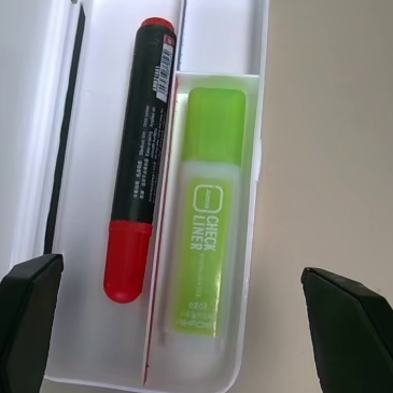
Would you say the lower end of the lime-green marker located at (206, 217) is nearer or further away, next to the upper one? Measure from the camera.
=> nearer
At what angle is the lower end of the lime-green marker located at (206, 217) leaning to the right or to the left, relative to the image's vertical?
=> to the left by 5°
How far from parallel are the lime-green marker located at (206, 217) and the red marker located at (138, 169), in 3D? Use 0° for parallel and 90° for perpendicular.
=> 1°
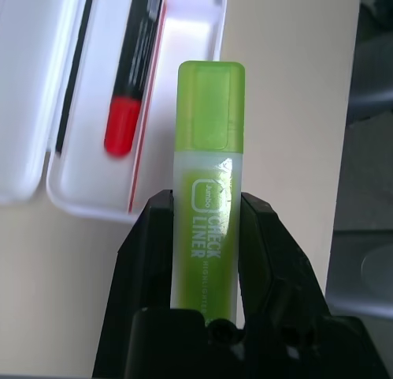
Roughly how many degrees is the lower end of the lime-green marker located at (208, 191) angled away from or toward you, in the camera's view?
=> toward me by 2°
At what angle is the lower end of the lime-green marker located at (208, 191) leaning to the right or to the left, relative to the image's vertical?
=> to the left by 3°
